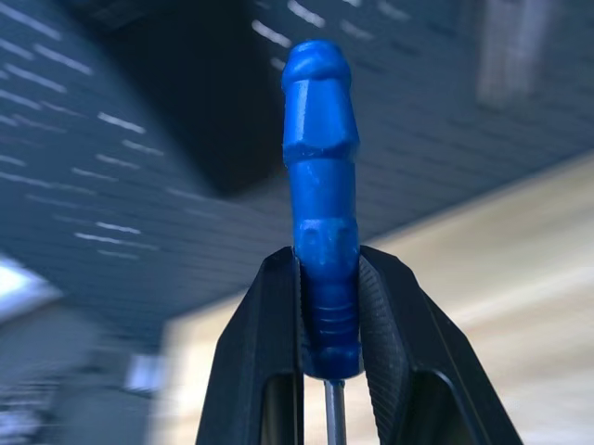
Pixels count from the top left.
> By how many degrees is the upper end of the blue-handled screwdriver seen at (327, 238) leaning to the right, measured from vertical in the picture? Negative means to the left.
-3
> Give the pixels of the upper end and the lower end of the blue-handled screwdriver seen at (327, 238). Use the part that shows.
(317, 40) and (336, 444)
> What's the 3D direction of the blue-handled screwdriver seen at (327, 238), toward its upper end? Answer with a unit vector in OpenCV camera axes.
[-0.05, -1.00, 0.02]
